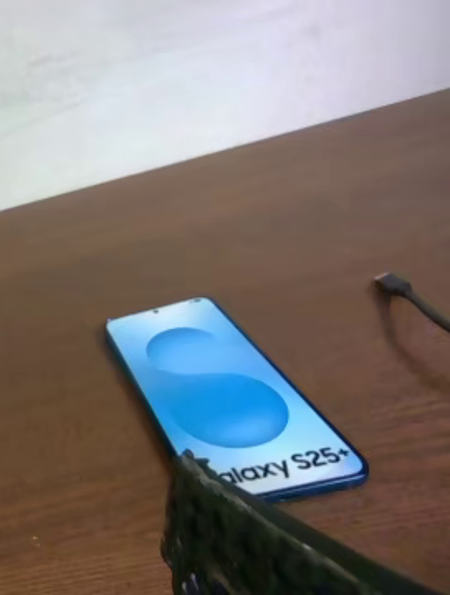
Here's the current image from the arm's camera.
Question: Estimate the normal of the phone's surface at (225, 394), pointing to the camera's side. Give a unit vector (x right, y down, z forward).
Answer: (-0.01, -0.81, -0.59)

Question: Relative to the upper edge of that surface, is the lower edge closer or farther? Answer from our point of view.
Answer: Closer

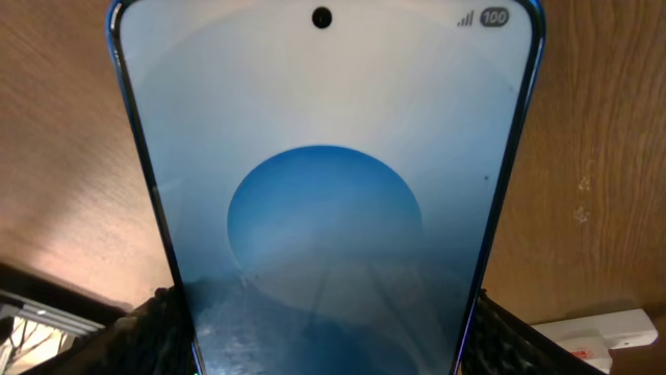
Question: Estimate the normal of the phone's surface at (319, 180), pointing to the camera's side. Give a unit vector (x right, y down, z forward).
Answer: (-0.02, 0.44, -0.90)

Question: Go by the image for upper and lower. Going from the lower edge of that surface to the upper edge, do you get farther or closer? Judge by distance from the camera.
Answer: Closer

